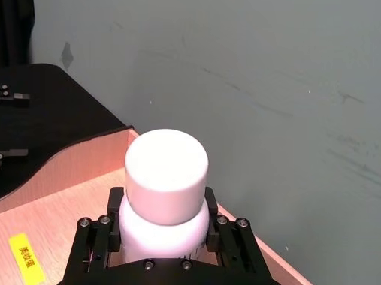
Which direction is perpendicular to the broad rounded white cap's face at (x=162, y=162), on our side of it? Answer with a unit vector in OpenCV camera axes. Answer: x=0.08, y=-0.70, z=-0.71
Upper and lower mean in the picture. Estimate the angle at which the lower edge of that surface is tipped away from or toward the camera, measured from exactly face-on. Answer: toward by 41°
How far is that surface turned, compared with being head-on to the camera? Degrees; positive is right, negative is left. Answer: 2
